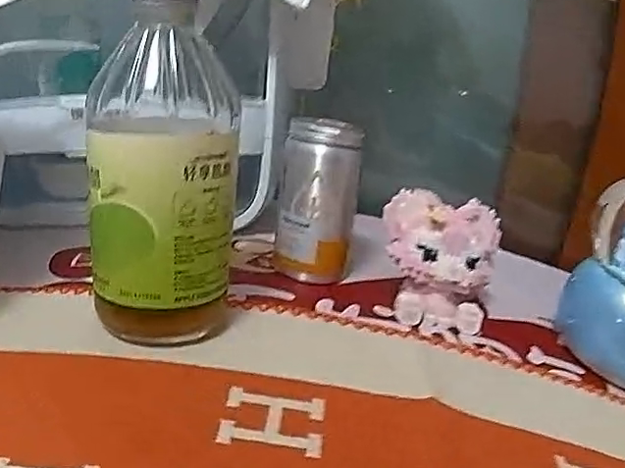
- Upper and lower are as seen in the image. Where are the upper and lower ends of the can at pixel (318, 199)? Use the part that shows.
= (328, 118) and (306, 281)
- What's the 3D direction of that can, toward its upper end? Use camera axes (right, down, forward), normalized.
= (0.16, -0.96, -0.22)
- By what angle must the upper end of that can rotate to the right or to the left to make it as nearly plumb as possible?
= 0 degrees
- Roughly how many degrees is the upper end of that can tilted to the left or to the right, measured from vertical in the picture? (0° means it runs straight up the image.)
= Right by 8 degrees
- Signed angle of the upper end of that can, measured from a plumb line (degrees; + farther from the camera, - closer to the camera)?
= 6
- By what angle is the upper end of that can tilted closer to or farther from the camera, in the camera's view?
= Closer by 9 degrees
